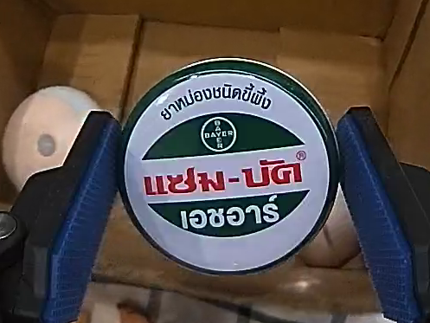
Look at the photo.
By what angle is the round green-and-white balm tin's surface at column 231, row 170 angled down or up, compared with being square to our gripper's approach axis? up by 25°
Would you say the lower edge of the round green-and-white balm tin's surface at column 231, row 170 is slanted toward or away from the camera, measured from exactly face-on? away from the camera
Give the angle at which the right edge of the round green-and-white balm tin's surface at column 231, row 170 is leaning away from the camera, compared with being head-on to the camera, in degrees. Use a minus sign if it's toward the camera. -5
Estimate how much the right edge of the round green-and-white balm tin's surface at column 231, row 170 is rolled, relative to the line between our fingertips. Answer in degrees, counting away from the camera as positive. -6
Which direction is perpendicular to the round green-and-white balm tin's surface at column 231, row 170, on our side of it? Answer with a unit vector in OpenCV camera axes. x=-0.12, y=0.15, z=-0.98
